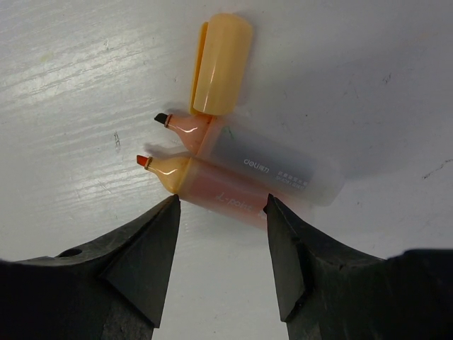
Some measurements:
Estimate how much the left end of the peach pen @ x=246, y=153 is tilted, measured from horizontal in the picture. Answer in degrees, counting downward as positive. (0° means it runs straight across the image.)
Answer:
-23
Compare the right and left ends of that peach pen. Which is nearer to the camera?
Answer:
left
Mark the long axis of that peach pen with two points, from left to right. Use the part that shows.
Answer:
x=156, y=114 and x=338, y=193
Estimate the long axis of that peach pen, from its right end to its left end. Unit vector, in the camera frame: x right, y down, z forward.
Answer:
x=-0.90, y=-0.37, z=-0.22
